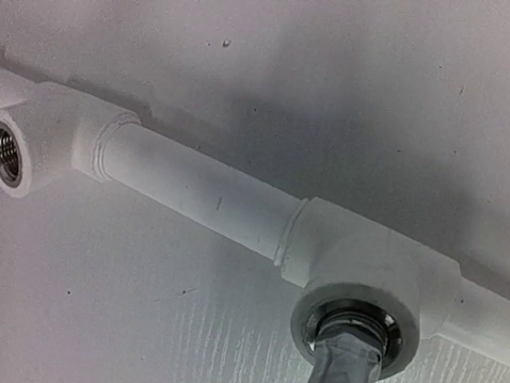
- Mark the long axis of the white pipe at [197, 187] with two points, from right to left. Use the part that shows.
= [286, 233] and [107, 141]
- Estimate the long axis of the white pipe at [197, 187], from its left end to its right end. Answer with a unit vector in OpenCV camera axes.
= (0.87, 0.44, -0.25)
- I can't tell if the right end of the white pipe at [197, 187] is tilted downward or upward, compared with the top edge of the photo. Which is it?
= down
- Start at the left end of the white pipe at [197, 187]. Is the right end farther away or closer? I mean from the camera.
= closer
